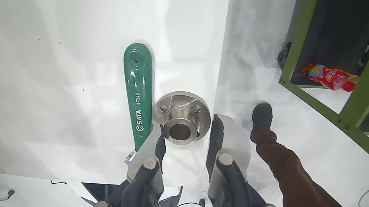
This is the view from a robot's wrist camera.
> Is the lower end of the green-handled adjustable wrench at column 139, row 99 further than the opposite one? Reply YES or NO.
YES
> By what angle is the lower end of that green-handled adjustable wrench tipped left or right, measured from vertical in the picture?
3 degrees right
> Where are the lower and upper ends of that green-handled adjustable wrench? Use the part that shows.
column 142, row 150 and column 137, row 43
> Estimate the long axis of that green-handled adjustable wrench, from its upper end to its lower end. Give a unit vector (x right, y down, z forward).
x=-0.13, y=0.89, z=0.44
